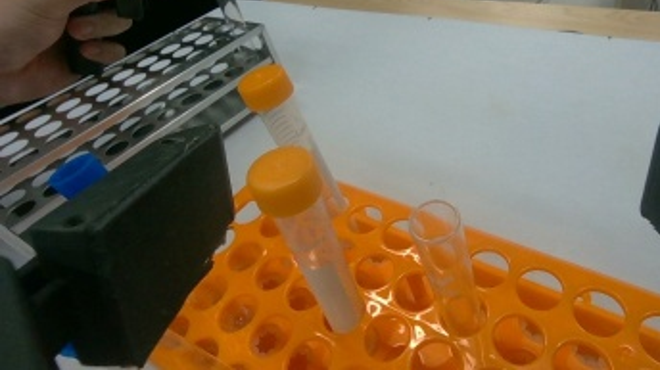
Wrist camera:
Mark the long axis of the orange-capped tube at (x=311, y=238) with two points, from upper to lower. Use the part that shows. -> (x=270, y=151) and (x=353, y=329)
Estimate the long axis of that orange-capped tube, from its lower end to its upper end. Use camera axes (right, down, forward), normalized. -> x=-0.26, y=-0.70, z=-0.67
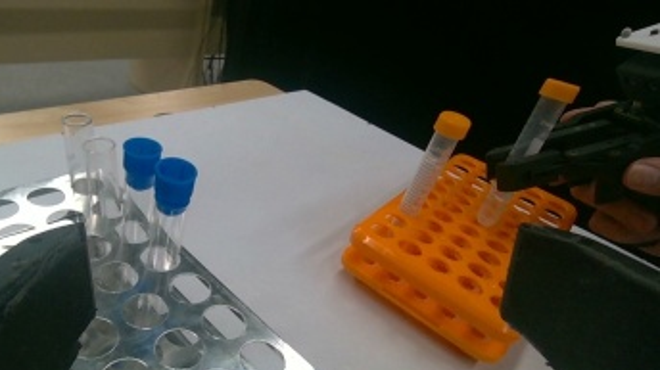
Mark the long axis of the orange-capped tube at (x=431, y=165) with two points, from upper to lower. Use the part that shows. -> (x=458, y=113) and (x=406, y=214)
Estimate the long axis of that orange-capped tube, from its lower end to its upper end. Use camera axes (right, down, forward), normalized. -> x=0.26, y=-0.80, z=-0.54
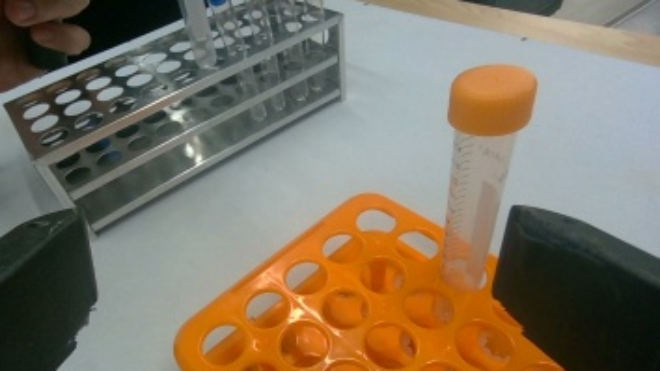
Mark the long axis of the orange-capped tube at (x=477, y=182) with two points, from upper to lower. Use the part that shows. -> (x=497, y=66) and (x=458, y=289)
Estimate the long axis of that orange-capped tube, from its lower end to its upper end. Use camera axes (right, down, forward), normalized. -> x=-0.12, y=-0.75, z=-0.66
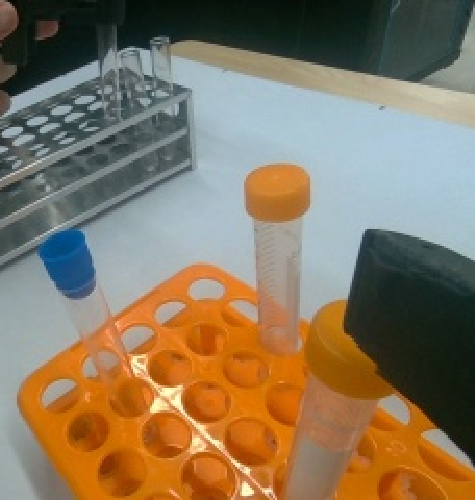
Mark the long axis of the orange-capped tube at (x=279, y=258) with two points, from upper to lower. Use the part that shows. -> (x=278, y=163) and (x=280, y=354)
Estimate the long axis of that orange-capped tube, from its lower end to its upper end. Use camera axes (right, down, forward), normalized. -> x=-0.06, y=-0.74, z=-0.66
